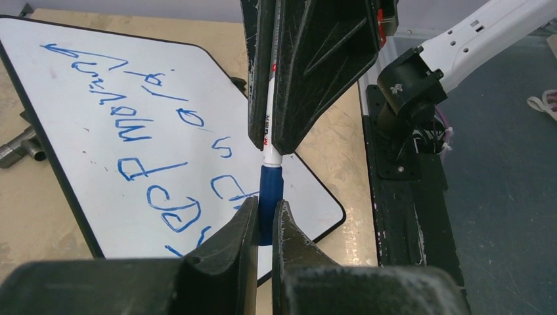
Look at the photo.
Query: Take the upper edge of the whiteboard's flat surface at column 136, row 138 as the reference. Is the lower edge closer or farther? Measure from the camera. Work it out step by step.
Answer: Normal (right, down, forward): x=0.48, y=-0.67, z=-0.56
Result: closer
